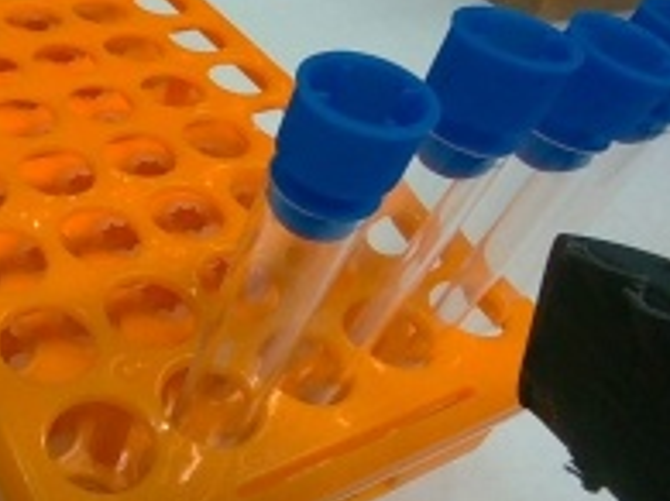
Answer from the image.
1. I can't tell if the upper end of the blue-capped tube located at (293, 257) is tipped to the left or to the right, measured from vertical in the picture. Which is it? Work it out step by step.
Ends: upper (388, 62); lower (201, 443)
Result: right
